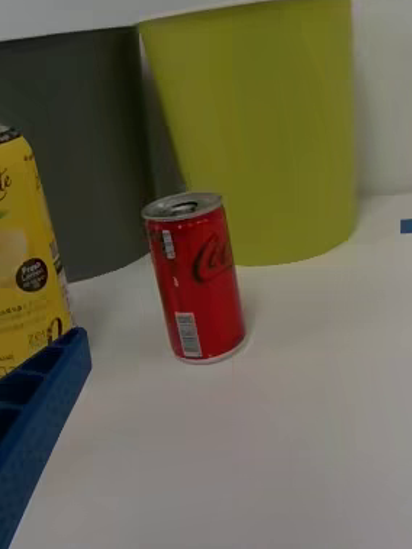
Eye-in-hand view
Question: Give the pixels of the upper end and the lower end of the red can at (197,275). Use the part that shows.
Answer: (181,193) and (214,360)

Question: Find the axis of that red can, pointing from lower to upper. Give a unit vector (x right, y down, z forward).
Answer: x=-0.18, y=-0.90, z=-0.40

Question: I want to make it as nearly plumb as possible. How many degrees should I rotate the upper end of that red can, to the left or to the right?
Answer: 0 deg

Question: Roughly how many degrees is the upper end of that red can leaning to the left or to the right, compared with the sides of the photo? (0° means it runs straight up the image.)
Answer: 11 deg to the left

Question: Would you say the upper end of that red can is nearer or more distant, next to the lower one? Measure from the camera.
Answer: nearer

